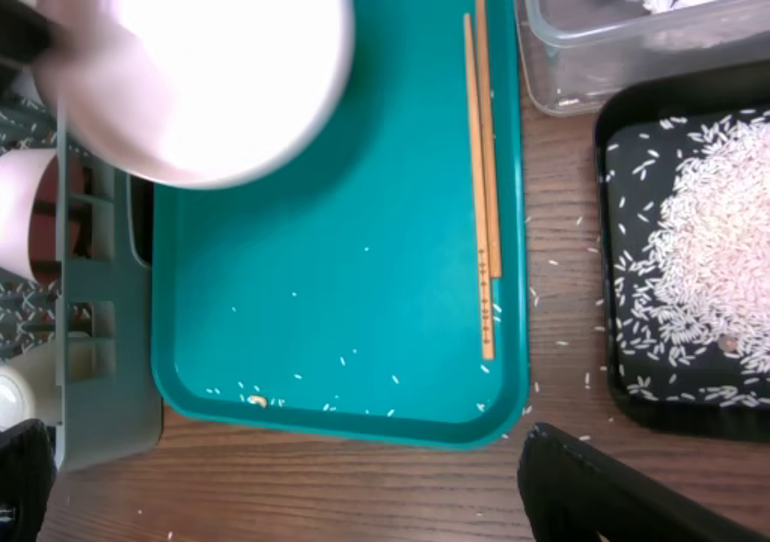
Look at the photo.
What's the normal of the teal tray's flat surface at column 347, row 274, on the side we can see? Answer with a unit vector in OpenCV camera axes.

[-0.27, -0.06, -0.96]

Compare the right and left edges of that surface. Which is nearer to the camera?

The right edge.

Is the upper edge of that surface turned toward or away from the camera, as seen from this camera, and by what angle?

Away from the camera by 3°.

